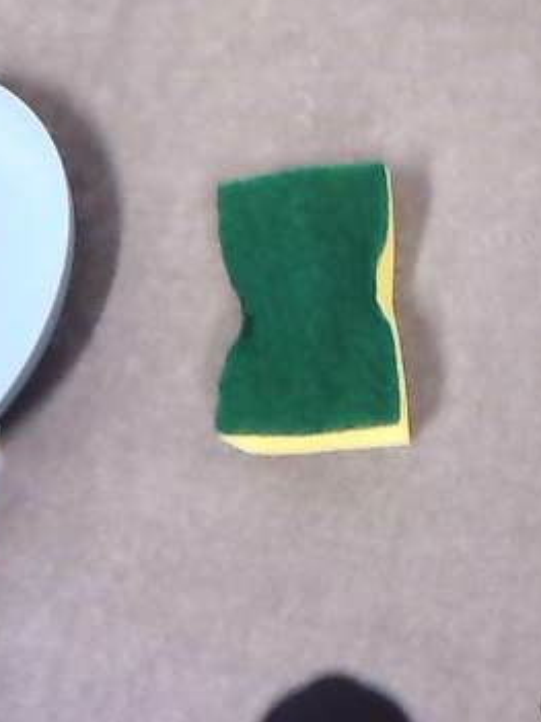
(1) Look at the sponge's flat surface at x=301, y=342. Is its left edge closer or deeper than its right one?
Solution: deeper
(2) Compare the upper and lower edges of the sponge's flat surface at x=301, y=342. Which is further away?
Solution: the upper edge
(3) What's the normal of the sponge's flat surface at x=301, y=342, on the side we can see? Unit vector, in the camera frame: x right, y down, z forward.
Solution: [-0.28, -0.22, -0.93]
